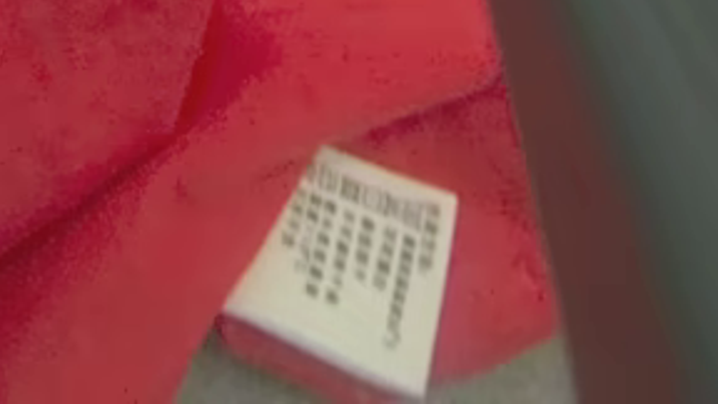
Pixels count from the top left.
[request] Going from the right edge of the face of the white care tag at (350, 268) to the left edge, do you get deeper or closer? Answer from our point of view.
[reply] Closer.
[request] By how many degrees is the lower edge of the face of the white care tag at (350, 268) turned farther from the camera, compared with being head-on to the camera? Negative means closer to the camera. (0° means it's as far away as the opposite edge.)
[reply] -5
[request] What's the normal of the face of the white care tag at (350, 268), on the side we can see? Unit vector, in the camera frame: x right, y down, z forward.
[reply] (0.30, -0.13, -0.94)
